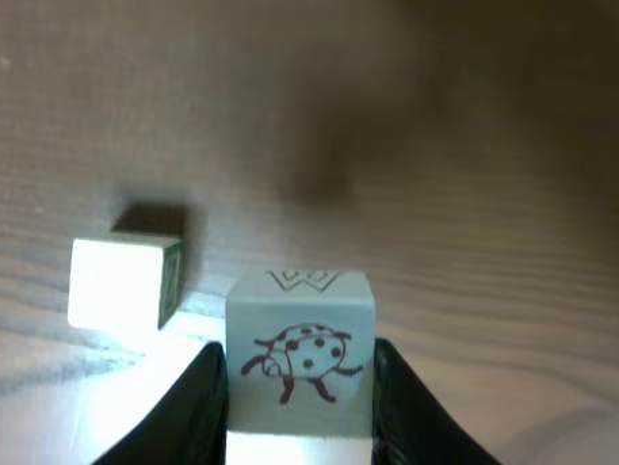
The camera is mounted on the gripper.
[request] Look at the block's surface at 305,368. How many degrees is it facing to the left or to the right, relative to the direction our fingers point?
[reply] 3 deg left
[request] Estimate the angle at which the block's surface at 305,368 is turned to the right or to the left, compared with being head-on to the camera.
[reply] 1 deg left
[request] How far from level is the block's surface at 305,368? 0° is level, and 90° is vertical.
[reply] 6 deg
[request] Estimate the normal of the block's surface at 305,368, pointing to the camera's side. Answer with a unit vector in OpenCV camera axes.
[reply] (-0.01, 0.01, -1.00)
